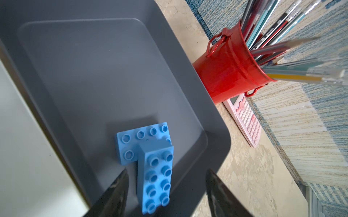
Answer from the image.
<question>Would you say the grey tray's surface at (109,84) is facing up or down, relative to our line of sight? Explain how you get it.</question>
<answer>Normal (right, down, forward): x=0.55, y=-0.30, z=-0.78
Result: up</answer>
